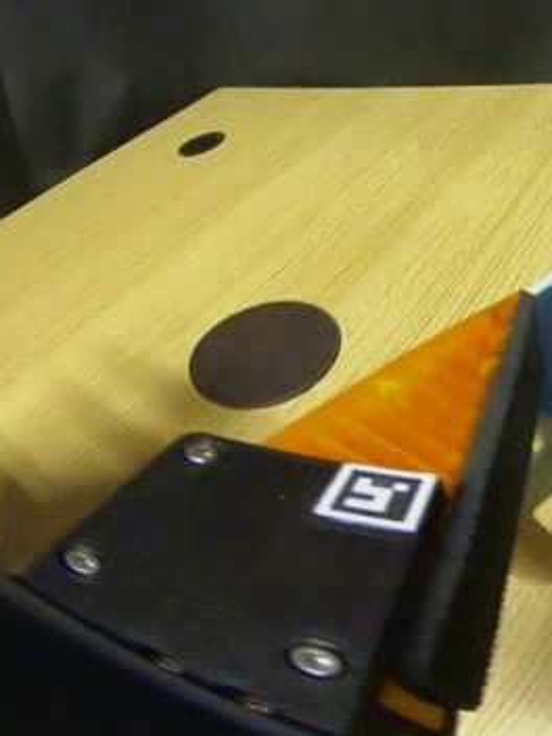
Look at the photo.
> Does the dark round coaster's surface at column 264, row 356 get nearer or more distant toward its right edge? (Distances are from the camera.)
nearer
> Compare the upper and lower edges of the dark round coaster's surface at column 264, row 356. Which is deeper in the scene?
upper
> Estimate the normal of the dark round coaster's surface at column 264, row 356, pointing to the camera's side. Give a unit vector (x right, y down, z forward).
[-0.46, -0.63, -0.62]
